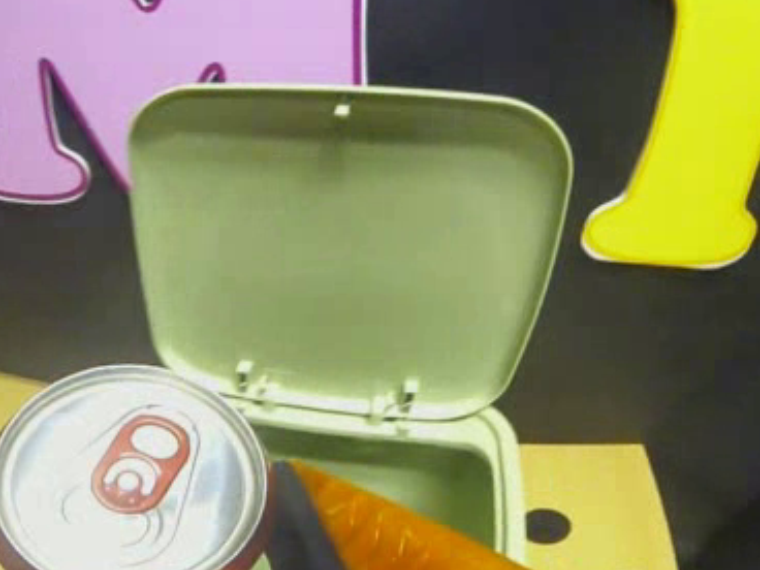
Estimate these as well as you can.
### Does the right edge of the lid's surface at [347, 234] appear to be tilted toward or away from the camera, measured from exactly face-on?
toward

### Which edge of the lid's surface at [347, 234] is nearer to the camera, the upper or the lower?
the upper edge

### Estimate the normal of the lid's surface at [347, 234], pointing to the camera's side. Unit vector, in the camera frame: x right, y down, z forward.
x=-0.11, y=0.58, z=-0.80

